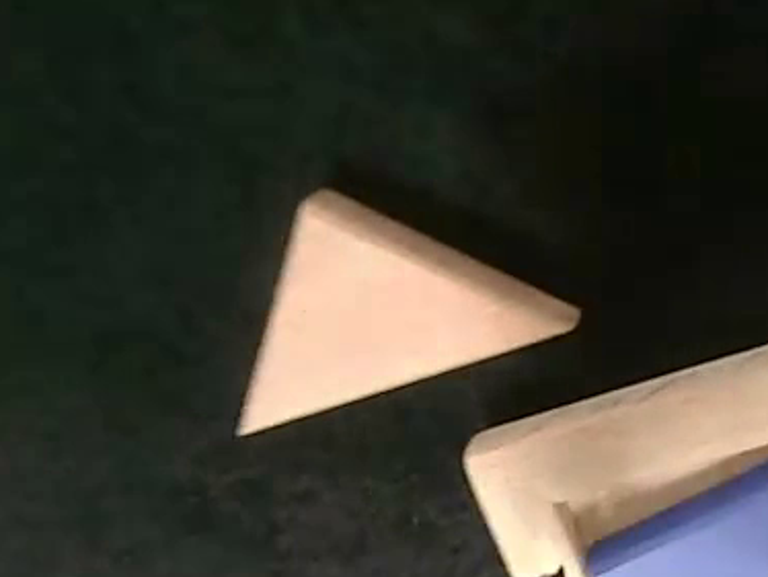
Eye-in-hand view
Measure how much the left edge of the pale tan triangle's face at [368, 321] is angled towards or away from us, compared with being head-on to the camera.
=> 17° away
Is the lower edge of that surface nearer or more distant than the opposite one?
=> more distant
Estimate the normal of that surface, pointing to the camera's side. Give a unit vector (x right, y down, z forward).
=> x=-0.27, y=0.29, z=-0.92
